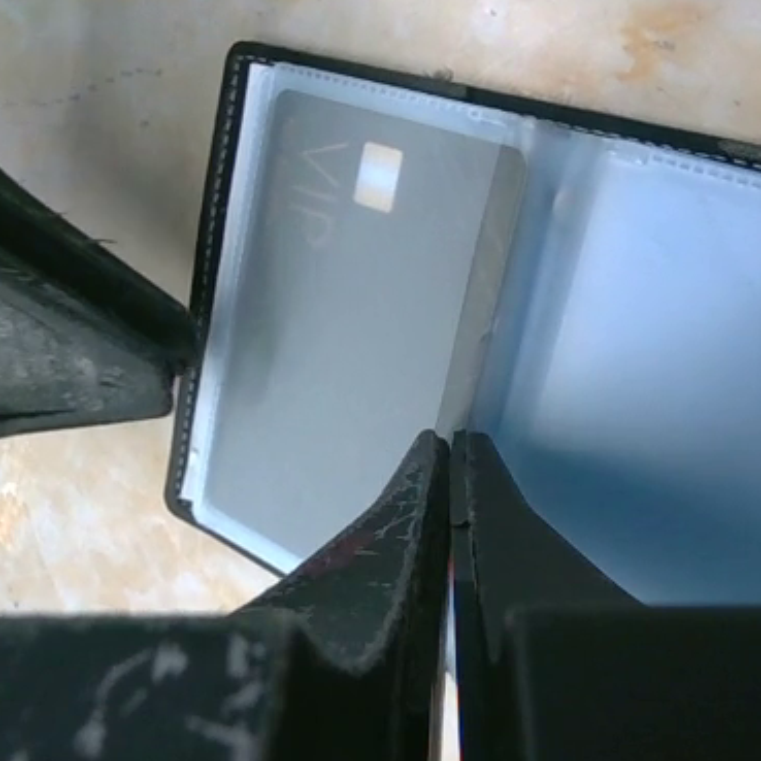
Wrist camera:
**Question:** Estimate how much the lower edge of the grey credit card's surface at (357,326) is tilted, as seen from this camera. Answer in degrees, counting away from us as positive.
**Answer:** 5

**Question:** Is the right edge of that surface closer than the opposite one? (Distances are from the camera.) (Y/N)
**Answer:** Y

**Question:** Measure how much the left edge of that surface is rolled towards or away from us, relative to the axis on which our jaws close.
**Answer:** 31 deg away

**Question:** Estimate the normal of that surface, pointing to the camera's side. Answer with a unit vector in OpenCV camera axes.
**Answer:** [-0.60, 0.12, -0.79]

